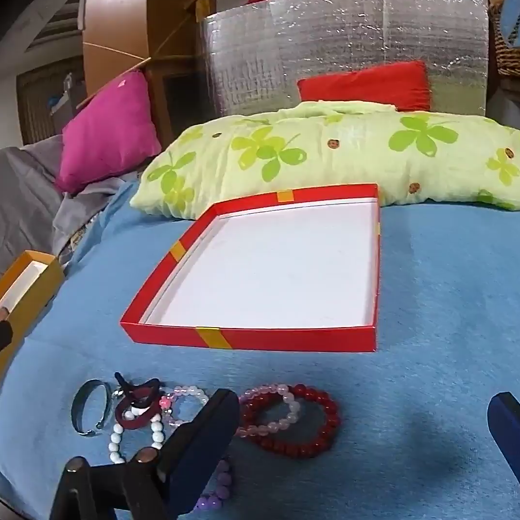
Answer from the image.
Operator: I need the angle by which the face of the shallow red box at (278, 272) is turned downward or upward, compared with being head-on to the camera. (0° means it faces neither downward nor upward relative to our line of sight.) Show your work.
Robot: Normal (right, down, forward): [-0.29, -0.80, -0.53]
Result: 53 deg upward.
